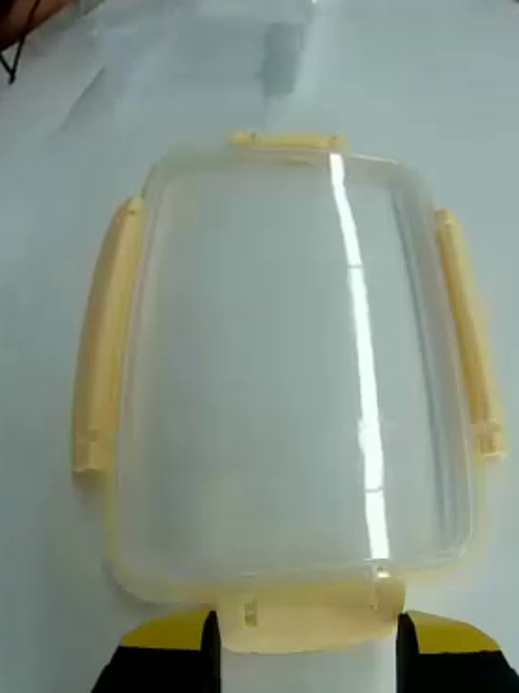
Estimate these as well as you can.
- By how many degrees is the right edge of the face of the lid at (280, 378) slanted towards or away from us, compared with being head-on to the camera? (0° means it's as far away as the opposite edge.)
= 4° away from us
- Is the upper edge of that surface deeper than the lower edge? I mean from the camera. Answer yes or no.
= Yes
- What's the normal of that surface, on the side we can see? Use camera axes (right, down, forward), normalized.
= [0.01, -0.41, -0.91]
